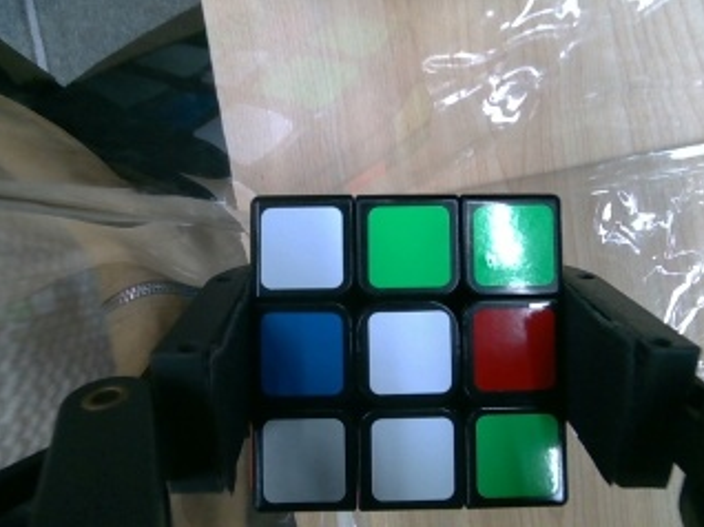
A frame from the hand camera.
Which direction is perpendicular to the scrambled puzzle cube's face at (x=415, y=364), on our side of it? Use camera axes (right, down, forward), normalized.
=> x=-0.01, y=-0.07, z=-1.00
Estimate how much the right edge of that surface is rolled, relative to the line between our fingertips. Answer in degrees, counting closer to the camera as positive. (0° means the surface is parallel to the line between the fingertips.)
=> 0
